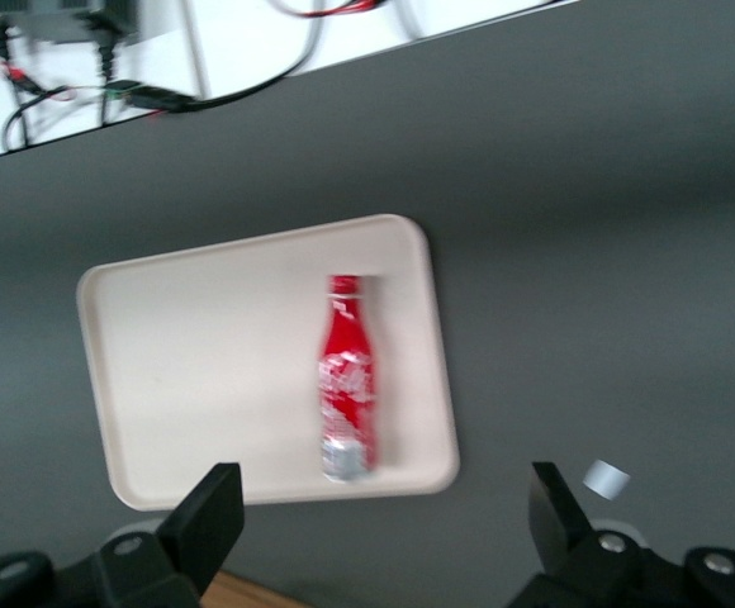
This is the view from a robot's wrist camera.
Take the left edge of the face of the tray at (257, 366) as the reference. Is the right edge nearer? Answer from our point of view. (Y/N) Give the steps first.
Normal (right, down, forward): x=-0.25, y=0.02, z=-0.97
Result: Y

